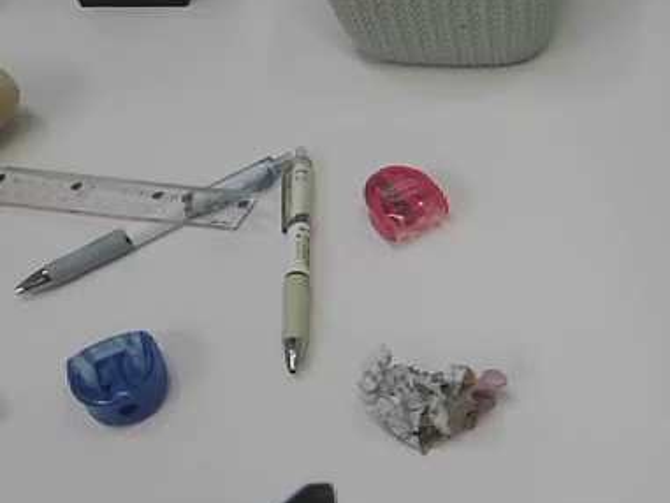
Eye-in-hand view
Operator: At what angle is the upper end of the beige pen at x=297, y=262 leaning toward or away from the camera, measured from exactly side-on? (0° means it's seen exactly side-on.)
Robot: 43° away
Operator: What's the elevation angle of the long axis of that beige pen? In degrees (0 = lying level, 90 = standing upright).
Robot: 0°
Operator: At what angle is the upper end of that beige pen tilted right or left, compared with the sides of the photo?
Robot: 1° right
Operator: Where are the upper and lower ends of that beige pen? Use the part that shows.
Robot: x=299, y=148 and x=296, y=373
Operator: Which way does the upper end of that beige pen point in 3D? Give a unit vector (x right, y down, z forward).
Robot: x=-0.01, y=-0.74, z=0.68
